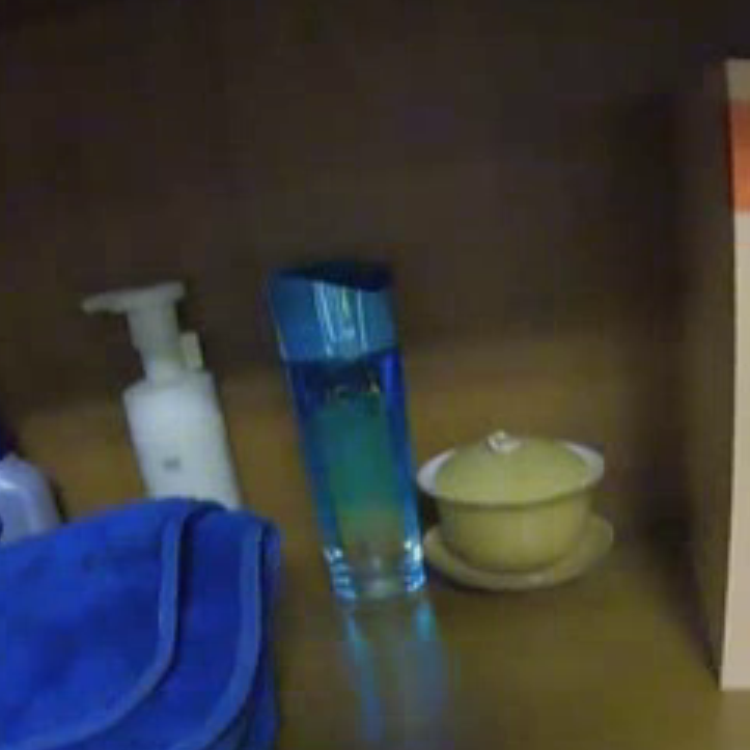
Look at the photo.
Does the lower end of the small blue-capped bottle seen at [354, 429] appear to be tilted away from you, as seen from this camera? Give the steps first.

Ends: lower [386, 597]; upper [324, 261]
Axis, upper to lower (right, down, forward): (0.14, 0.94, 0.31)
Result: yep

